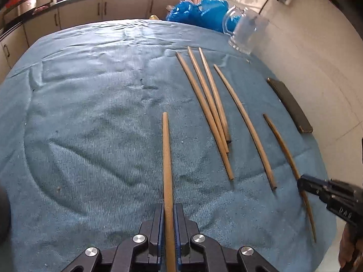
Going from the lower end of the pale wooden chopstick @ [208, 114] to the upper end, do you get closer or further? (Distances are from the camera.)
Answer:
Further
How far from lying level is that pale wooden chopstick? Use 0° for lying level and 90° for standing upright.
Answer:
0°
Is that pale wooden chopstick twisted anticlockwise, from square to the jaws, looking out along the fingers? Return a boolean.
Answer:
True
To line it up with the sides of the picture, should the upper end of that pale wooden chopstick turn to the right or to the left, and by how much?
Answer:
Turn it to the right by 23°
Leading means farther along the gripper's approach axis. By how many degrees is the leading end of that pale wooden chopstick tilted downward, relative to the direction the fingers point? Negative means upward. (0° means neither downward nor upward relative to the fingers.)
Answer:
-56
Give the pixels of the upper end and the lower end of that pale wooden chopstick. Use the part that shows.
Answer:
[177, 52] and [231, 179]
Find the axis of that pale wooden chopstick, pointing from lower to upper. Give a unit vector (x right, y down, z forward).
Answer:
[-0.24, -0.85, 0.47]
